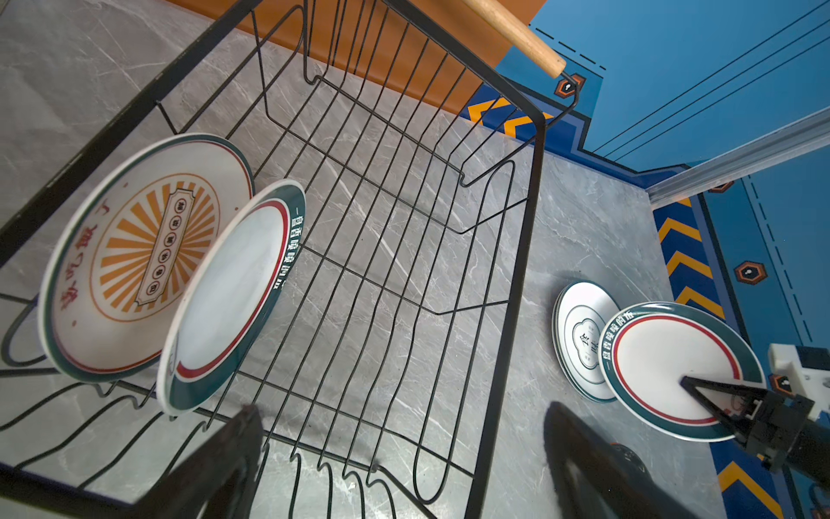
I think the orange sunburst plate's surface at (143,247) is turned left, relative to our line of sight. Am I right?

No

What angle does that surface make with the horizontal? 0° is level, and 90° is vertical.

78 deg

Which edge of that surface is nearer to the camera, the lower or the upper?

Upper

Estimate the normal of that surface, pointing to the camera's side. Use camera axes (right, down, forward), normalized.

(0.91, 0.40, 0.08)

